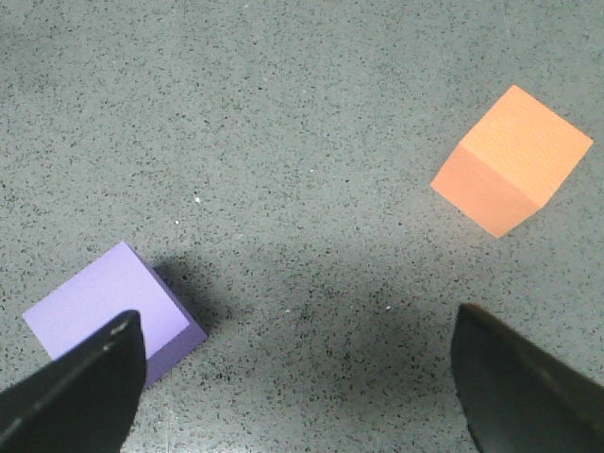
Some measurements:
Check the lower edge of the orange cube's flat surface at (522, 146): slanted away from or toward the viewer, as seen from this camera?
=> Toward
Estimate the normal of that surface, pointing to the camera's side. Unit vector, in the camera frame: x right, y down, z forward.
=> [0.04, -0.33, -0.94]
